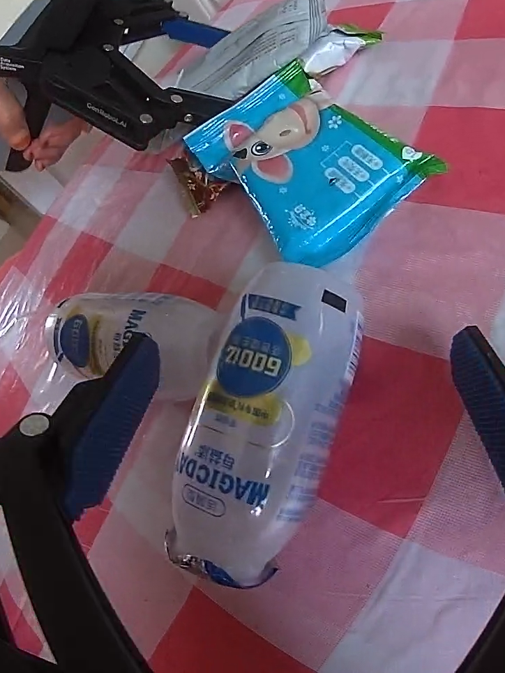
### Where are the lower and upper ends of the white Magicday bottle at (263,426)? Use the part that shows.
(211,580) and (314,267)

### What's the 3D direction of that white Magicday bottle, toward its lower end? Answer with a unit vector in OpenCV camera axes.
x=-0.32, y=0.93, z=-0.17

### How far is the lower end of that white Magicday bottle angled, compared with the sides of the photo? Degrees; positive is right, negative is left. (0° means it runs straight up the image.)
-18

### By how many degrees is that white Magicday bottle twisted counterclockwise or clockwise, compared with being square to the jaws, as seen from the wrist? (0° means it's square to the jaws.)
clockwise by 22°

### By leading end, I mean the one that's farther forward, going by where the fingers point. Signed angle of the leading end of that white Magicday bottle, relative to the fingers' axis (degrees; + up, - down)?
47

